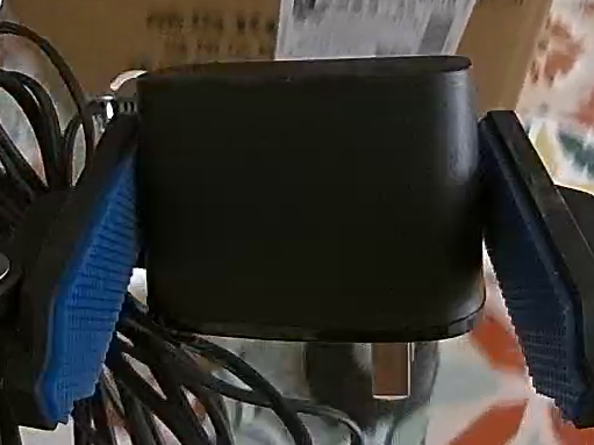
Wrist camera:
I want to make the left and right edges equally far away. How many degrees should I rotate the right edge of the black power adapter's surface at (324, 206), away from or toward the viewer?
Turn it away from the viewer by 5 degrees

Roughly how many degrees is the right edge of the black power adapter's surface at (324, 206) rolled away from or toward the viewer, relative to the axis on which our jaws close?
Toward by 7 degrees

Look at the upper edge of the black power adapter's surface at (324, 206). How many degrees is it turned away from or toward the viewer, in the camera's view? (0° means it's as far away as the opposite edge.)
Toward by 8 degrees

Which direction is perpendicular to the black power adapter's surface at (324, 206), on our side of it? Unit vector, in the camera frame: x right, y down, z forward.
x=-0.13, y=0.15, z=-0.98

